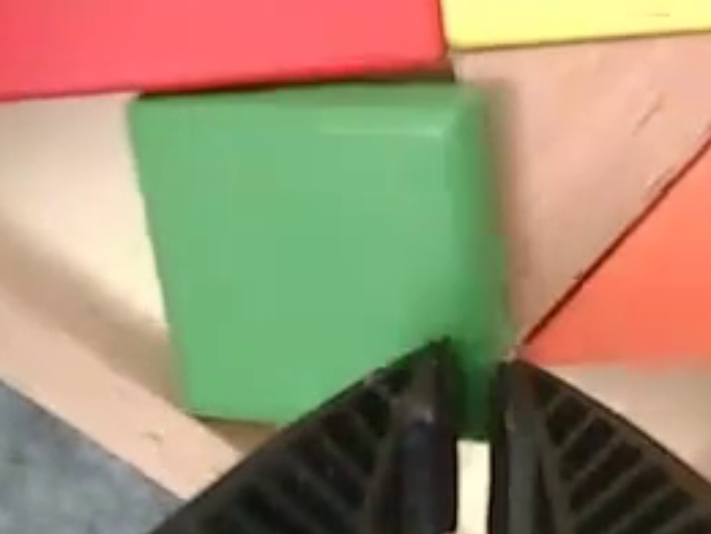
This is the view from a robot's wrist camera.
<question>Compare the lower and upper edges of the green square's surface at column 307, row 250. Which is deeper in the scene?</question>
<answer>The lower edge.</answer>
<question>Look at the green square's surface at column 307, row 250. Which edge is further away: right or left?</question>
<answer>The left edge.</answer>
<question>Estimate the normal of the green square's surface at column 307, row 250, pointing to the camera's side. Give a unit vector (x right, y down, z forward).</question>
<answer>x=-0.37, y=0.42, z=-0.83</answer>
